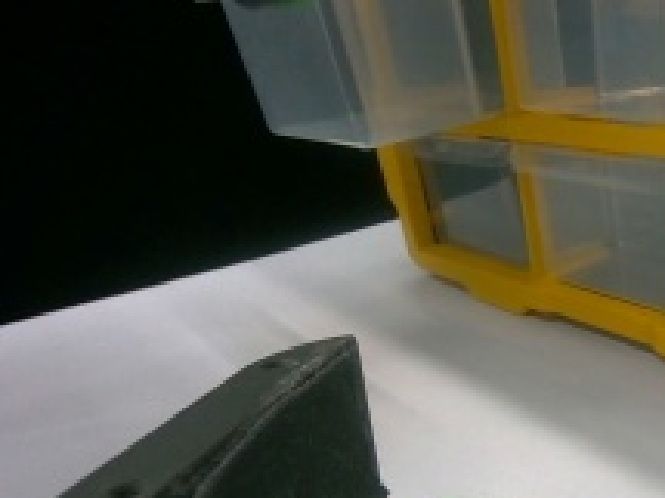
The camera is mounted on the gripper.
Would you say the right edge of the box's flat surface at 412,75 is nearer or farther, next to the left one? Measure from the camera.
Farther.

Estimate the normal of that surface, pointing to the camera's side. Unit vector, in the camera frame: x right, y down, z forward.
(0.43, 0.11, -0.89)

